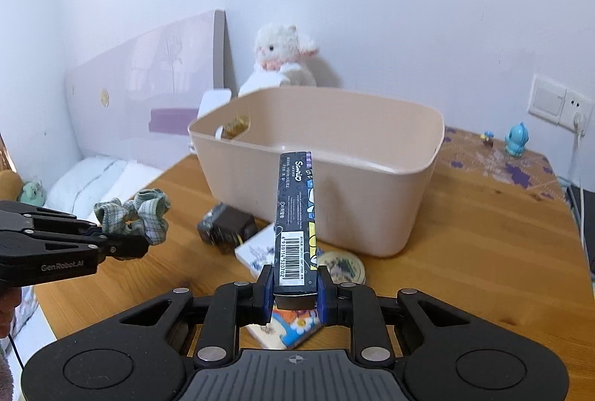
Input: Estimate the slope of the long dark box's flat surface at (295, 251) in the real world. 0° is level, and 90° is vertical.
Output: 7 degrees
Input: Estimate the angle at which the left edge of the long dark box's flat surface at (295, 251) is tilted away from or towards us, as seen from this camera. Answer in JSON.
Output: {"direction": "away", "degrees": 6}
